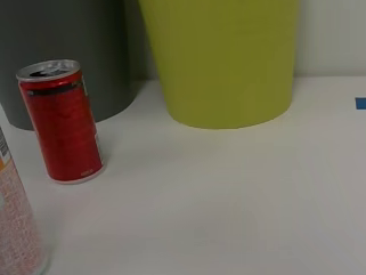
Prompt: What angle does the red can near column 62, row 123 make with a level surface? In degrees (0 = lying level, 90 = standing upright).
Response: 89°

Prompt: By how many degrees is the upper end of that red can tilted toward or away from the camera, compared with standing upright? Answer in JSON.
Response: {"direction": "toward", "degrees": 1}

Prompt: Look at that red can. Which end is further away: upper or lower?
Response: lower

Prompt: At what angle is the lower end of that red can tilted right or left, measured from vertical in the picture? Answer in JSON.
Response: {"direction": "right", "degrees": 17}

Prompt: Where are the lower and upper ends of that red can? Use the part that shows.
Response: column 80, row 182 and column 44, row 61

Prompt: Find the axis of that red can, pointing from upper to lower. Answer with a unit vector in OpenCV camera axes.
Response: [0.14, 0.88, 0.45]

